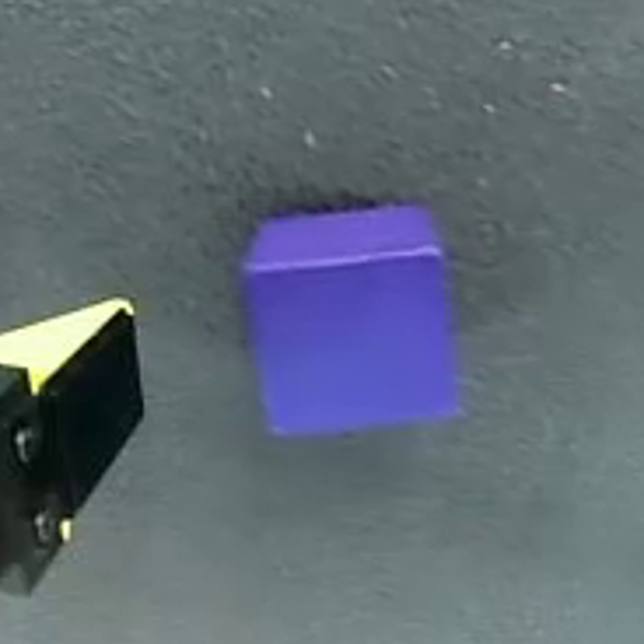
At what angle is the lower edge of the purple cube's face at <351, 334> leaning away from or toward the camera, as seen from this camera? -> 22° away from the camera.
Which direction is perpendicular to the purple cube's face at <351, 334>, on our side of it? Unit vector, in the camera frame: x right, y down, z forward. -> [-0.02, 0.36, -0.93]
